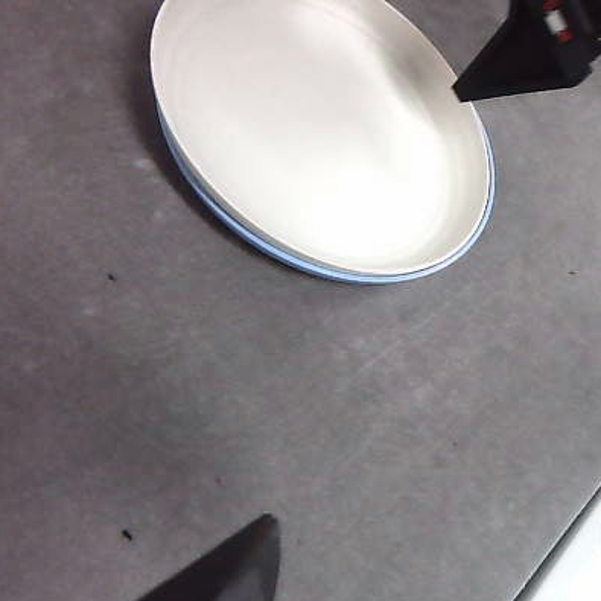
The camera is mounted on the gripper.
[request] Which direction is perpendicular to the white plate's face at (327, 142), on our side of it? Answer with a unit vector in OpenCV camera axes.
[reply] [0.32, -0.43, -0.84]
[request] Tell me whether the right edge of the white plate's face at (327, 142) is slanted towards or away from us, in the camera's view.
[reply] Away
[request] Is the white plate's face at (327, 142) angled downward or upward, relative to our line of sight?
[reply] Up
